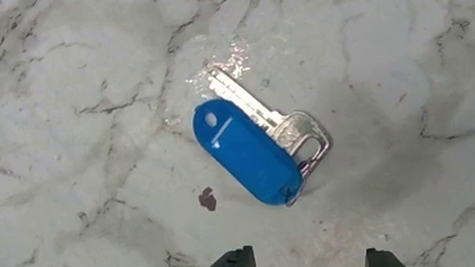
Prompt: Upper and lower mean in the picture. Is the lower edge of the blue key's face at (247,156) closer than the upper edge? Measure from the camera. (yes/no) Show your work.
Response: Normal (right, down, forward): x=-0.46, y=0.23, z=-0.86
Result: no

